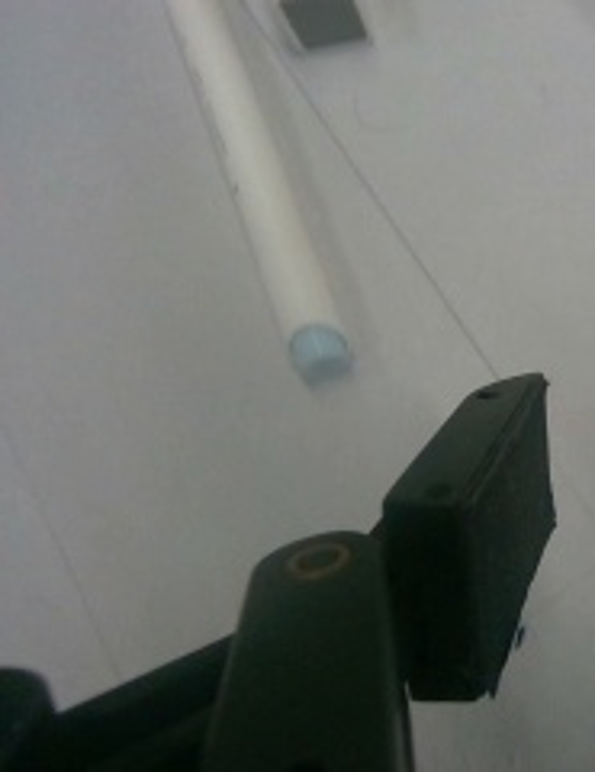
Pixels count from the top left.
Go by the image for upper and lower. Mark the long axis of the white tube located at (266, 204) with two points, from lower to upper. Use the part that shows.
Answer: (326, 376) and (193, 0)
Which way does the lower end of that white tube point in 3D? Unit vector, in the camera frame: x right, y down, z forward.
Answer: [0.26, 0.85, -0.46]
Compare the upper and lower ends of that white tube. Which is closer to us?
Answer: The lower end
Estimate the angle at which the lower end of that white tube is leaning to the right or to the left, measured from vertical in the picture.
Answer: To the right by 19°
